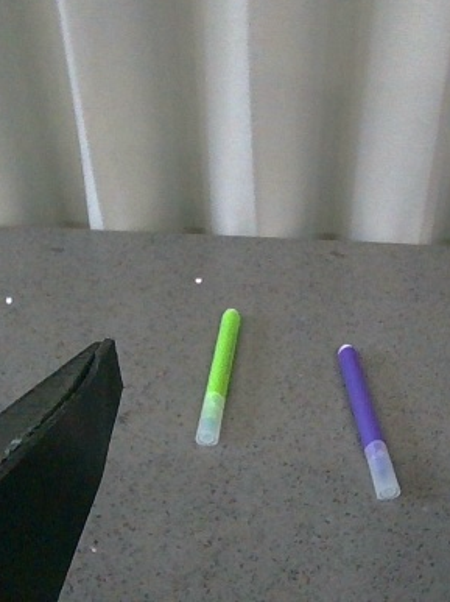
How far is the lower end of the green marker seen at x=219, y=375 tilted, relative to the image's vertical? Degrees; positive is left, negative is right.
12
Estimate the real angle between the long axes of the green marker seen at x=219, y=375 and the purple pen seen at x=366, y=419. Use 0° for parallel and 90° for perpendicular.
12°
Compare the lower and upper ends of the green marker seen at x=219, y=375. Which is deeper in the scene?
upper
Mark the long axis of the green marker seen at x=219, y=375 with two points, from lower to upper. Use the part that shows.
x=205, y=445 and x=233, y=309
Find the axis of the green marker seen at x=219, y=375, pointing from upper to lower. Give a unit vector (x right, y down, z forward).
(-0.15, 0.65, -0.74)
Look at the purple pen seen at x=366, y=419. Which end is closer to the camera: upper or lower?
lower
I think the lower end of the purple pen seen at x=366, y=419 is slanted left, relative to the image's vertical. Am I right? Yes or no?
no
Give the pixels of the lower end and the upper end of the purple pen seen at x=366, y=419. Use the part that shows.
x=389, y=499 and x=343, y=345
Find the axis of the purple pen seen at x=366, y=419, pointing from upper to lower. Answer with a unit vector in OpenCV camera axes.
(0.05, 0.62, -0.78)
